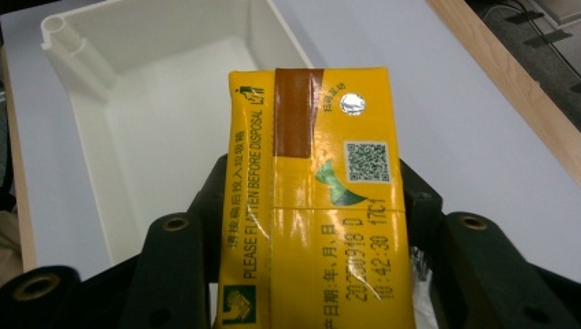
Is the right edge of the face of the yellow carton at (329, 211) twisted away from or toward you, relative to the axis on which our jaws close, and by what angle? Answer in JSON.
{"direction": "toward", "degrees": 1}
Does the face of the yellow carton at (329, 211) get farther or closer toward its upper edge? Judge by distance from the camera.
farther
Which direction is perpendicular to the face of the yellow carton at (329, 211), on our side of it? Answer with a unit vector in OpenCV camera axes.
x=-0.01, y=-0.31, z=-0.95
